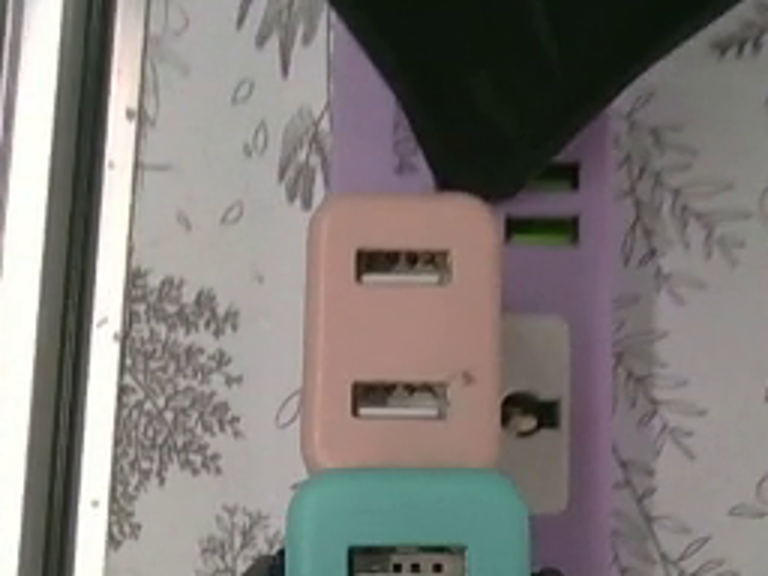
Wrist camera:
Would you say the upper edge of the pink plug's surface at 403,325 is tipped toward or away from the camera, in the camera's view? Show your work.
Normal (right, down, forward): [-0.03, -0.19, -0.98]
Result: away from the camera
